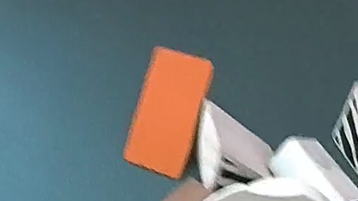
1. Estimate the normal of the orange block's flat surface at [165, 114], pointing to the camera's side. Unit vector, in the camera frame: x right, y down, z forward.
[-0.20, -0.06, -0.98]
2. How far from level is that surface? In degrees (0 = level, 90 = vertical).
44 degrees
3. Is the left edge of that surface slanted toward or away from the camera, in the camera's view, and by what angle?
Away from the camera by 13 degrees
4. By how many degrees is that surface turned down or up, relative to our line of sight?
Up by 2 degrees
